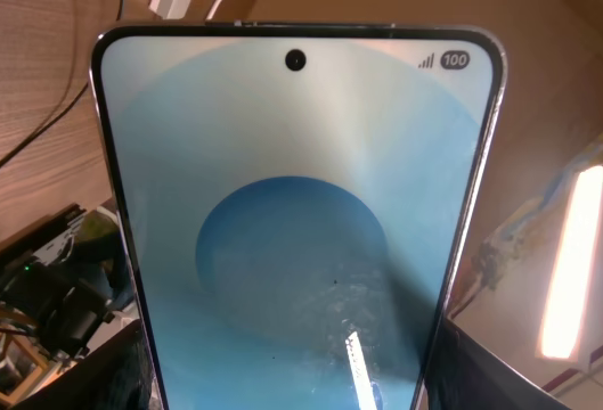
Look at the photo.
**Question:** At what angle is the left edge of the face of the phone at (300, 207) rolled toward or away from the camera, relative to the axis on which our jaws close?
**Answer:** 0 deg

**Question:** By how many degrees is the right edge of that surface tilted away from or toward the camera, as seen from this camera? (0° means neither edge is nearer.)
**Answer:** Away by 2 deg

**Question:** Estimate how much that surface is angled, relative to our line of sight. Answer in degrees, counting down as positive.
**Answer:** 25

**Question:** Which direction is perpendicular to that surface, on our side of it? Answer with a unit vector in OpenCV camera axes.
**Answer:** [0.03, 0.41, -0.91]

